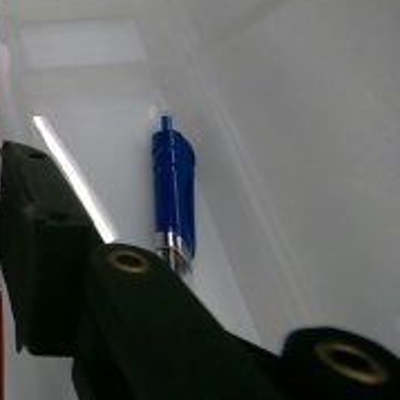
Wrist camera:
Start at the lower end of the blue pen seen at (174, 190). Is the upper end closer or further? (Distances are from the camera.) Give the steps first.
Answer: Ends: upper (167, 112); lower (180, 271)
Axis, lower to upper (right, down, forward): [-0.06, -0.93, 0.37]
Result: further
